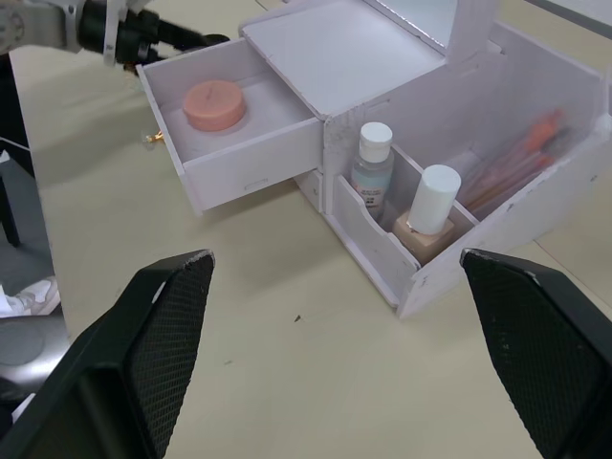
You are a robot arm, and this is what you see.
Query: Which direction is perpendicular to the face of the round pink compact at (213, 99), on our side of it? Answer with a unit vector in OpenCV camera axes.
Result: (-0.01, -0.55, -0.83)
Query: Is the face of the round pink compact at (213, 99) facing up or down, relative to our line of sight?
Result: Up
